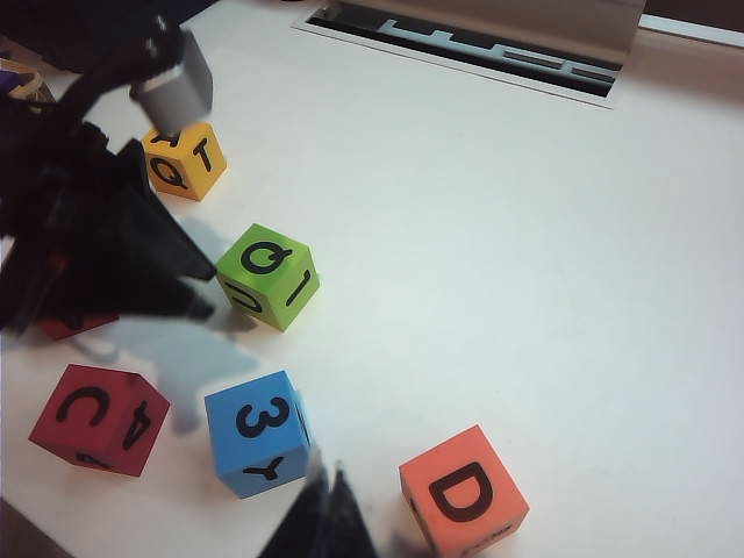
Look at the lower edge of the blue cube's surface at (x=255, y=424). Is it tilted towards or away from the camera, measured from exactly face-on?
Towards.
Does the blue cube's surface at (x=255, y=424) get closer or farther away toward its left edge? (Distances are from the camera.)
Farther away.
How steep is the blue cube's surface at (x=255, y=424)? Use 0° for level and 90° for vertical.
1 degree.
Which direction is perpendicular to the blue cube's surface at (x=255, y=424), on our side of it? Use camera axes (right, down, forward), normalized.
x=-0.08, y=-0.59, z=-0.81
